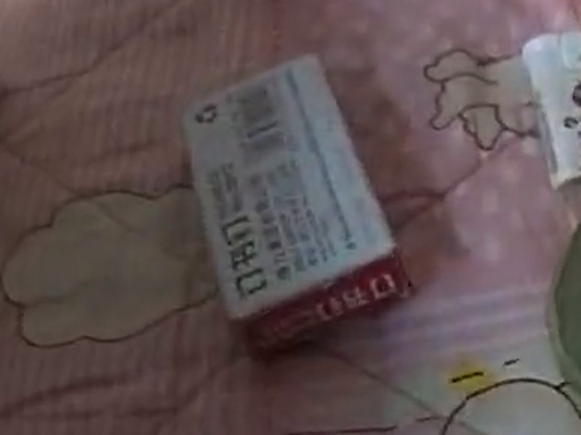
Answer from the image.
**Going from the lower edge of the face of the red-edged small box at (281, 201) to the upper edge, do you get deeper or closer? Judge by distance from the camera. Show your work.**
Normal (right, down, forward): (-0.30, -0.60, -0.75)
Result: Deeper.

